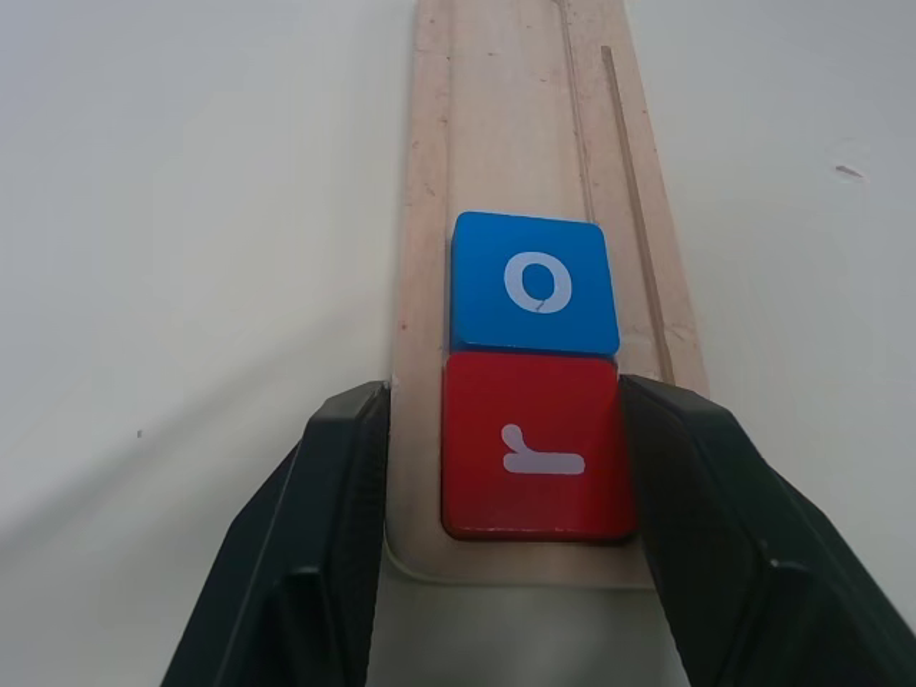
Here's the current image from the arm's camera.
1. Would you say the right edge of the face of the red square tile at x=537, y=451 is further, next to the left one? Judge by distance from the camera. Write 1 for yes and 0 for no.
1
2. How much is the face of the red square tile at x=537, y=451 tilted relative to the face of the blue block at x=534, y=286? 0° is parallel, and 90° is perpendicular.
3°
